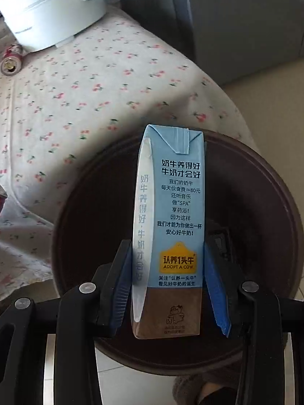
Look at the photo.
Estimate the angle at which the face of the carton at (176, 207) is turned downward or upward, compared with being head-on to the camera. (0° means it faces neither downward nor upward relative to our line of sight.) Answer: Up by 13°.
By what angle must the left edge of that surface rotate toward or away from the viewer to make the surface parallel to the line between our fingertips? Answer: Turn it away from the viewer by 13°.
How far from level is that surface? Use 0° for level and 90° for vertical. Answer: 22°.
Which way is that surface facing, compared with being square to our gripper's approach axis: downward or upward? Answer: Up.
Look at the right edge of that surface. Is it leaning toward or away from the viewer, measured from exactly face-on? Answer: Away.
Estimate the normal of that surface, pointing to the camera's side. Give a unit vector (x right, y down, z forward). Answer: x=0.15, y=-0.24, z=-0.96
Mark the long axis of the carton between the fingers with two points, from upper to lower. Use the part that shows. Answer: (168, 124) and (171, 340)
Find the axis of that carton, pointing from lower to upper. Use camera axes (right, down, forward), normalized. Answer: x=0.01, y=-0.97, z=0.22
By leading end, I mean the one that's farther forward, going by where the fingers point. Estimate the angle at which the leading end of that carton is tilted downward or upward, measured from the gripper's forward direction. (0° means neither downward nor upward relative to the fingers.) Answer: Up by 59°.
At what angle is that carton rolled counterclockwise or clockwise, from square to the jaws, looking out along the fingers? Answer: CCW by 1°.
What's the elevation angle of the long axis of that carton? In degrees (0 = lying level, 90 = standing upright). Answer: 3°.
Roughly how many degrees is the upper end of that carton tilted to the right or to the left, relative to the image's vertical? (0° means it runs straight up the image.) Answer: Left by 1°.
